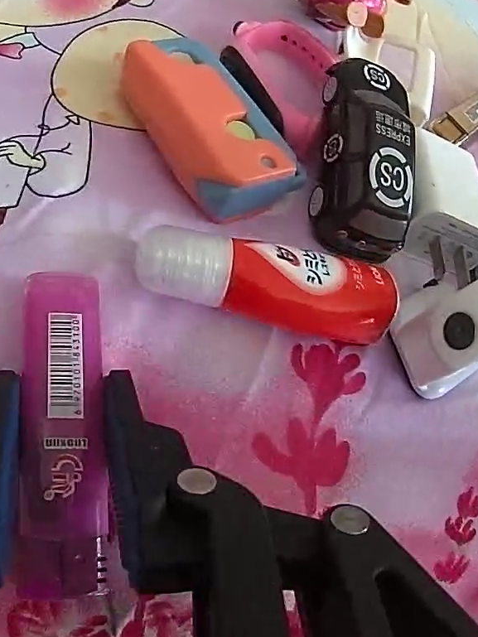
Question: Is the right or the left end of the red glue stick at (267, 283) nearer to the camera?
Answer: the left end

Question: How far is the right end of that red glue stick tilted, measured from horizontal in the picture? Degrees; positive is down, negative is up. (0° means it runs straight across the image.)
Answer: 14

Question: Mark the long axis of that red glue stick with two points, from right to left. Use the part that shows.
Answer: (395, 316) and (137, 251)

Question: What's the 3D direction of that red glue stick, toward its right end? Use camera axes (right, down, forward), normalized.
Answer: [0.95, 0.24, 0.19]

